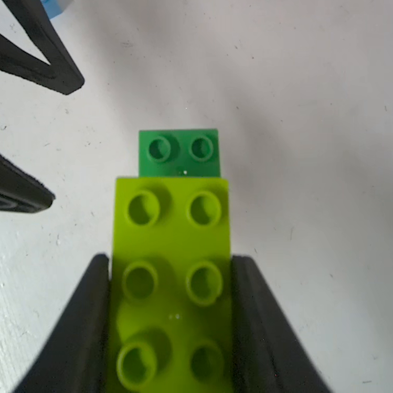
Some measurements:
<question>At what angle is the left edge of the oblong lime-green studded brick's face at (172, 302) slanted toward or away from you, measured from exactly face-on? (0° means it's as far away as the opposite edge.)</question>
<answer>6° toward</answer>
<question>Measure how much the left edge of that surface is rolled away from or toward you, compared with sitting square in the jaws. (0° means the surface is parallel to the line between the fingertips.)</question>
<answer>5° toward</answer>
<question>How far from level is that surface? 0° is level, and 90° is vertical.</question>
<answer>4°</answer>
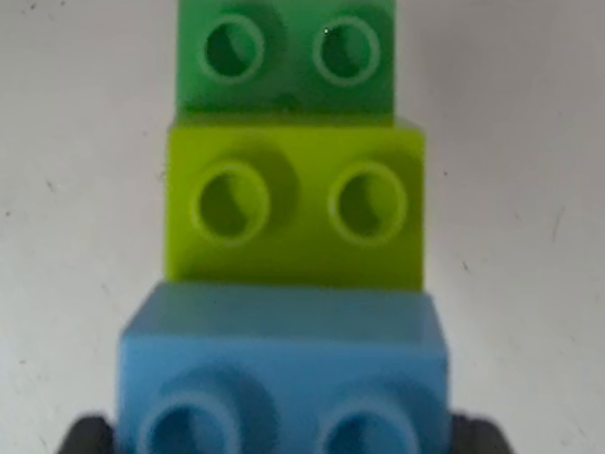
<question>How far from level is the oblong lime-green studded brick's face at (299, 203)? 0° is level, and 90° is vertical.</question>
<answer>7°</answer>
